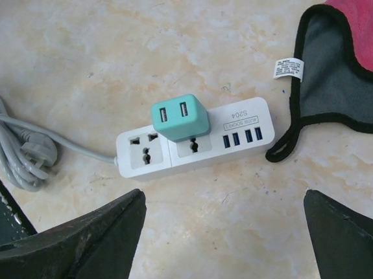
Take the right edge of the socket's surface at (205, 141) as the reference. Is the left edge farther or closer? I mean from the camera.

Farther

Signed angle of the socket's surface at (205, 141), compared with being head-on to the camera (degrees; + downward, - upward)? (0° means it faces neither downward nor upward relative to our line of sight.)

-13

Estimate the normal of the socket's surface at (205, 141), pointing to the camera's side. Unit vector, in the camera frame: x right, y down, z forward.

x=-0.30, y=-0.23, z=-0.93

